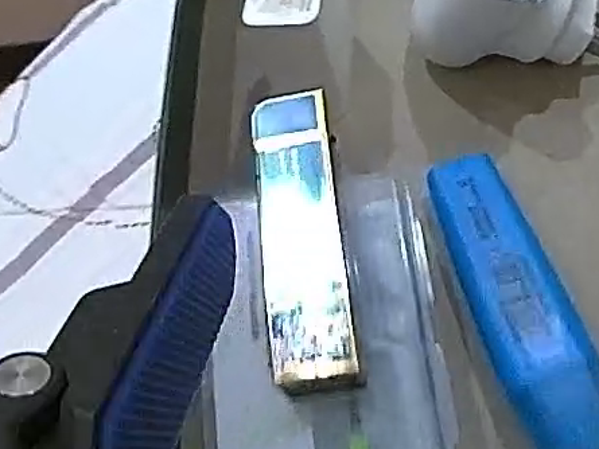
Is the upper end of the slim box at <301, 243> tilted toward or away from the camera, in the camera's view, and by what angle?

Away by 28 degrees.

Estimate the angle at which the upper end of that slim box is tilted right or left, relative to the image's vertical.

Left by 7 degrees.

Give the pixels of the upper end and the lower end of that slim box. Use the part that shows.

<285, 93> and <321, 392>

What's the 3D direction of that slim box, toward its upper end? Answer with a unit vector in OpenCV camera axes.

(-0.09, -0.88, 0.47)

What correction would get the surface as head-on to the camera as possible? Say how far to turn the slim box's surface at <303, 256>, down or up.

Turn it down by 25 degrees.

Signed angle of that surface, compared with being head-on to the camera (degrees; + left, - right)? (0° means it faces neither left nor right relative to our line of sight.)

14

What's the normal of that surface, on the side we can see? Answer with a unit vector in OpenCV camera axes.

(-0.23, -0.44, -0.87)

